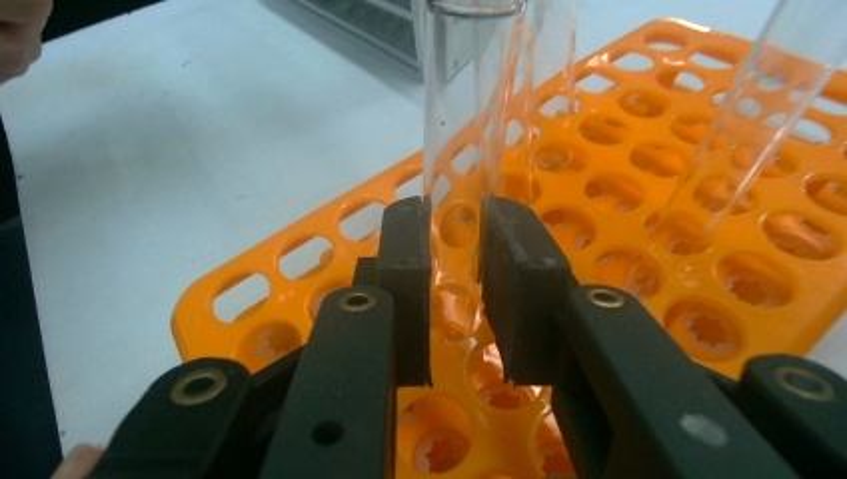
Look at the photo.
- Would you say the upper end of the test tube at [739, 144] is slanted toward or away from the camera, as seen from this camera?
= Toward the camera.
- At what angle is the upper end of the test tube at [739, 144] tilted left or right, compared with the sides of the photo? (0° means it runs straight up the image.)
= Right by 34 deg.
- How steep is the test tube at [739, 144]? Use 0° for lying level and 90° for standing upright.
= 85 deg.
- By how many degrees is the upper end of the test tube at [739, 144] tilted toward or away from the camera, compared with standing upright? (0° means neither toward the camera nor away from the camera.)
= Toward the camera by 4 deg.
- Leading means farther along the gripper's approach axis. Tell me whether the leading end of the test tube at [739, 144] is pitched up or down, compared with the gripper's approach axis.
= Down.
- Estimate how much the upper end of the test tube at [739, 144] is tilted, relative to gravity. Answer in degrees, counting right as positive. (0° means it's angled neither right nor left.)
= 3
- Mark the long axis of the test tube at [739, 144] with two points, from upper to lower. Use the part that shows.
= [837, 0] and [668, 254]
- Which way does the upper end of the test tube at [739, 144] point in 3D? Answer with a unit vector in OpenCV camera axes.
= [-0.12, -0.55, -0.83]
